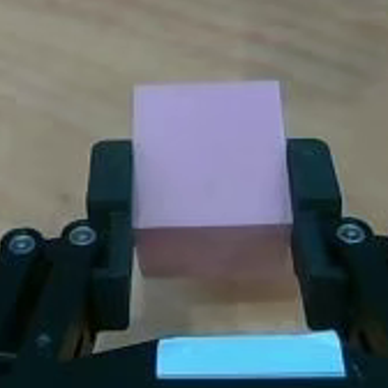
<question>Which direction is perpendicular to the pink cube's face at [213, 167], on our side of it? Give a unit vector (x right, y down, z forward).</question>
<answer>x=-0.02, y=-0.39, z=-0.92</answer>
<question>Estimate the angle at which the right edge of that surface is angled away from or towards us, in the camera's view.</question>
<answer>0°</answer>
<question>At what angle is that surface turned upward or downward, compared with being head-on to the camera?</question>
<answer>upward by 25°</answer>
